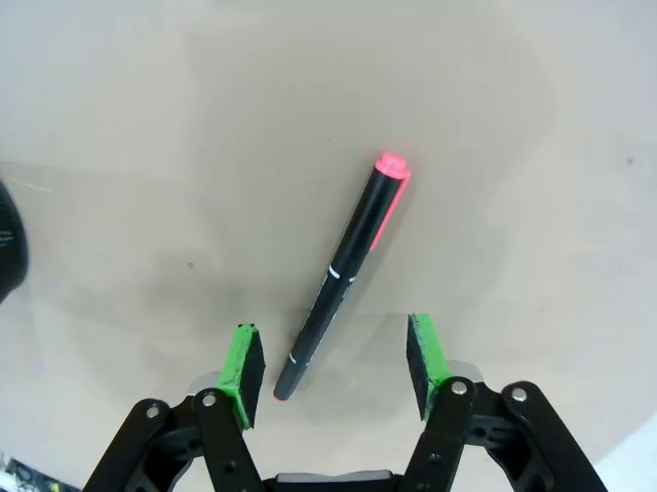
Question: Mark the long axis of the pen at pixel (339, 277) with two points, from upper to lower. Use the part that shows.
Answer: (398, 156) and (277, 398)

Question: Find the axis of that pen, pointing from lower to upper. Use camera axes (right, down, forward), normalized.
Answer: [0.37, -0.81, -0.47]

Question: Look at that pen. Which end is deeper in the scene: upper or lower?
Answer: the lower end

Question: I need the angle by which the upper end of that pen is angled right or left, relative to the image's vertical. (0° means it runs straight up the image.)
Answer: 27° right

